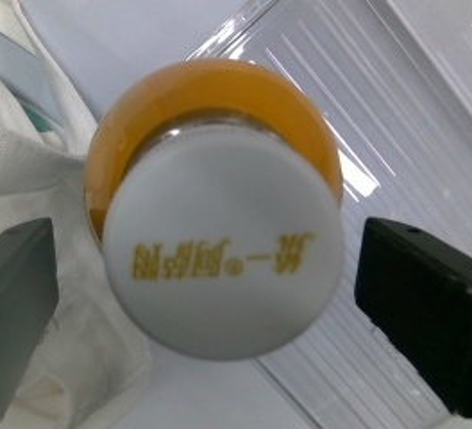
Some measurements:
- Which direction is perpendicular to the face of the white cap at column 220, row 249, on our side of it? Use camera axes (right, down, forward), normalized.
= x=0.08, y=0.22, z=-0.97
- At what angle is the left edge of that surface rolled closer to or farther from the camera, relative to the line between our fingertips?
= Farther from the camera by 5 deg.
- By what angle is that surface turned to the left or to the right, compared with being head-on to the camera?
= To the right by 3 deg.
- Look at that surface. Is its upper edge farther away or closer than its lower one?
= Closer.
